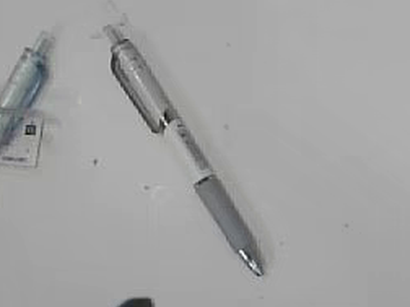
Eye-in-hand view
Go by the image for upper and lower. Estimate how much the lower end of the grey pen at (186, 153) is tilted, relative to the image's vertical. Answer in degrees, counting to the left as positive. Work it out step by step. Ends: lower (265, 273); upper (103, 27)
Result: -33
